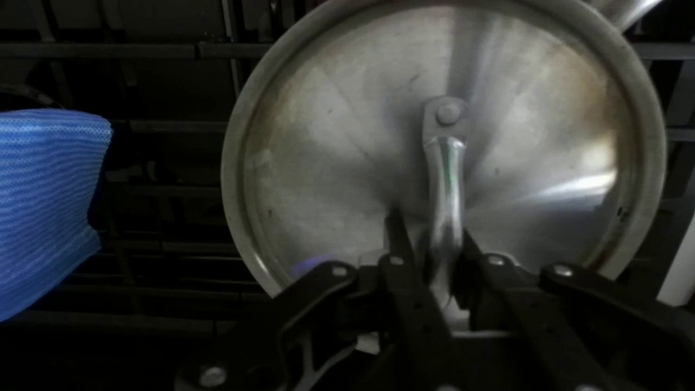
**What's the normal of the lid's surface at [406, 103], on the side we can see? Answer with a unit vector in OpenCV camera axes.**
[-0.13, 0.32, -0.94]

